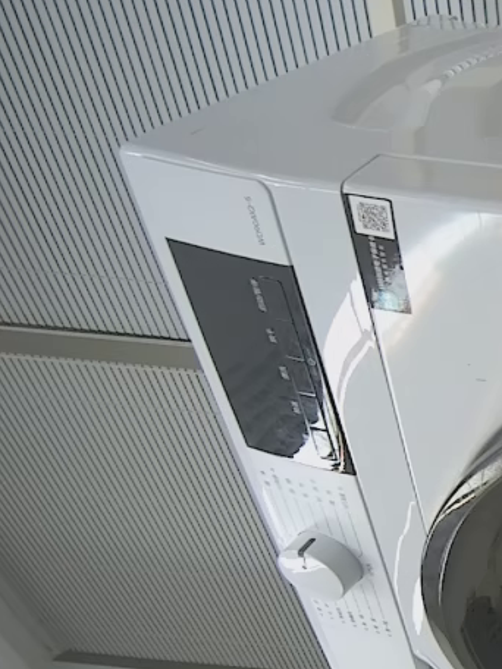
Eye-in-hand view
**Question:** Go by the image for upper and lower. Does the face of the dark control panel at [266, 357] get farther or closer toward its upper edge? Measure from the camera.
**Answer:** closer

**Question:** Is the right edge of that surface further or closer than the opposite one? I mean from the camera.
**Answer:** closer

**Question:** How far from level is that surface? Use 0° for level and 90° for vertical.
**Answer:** 82 deg

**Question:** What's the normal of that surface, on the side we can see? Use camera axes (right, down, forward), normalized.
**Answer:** [-0.61, 0.48, -0.63]

